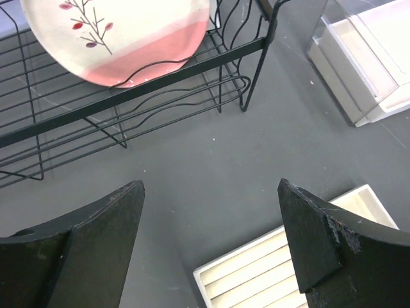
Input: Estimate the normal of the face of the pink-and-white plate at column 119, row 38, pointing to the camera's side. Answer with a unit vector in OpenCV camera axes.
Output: [0.33, 0.78, -0.53]
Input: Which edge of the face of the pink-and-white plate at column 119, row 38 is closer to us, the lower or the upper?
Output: The upper edge
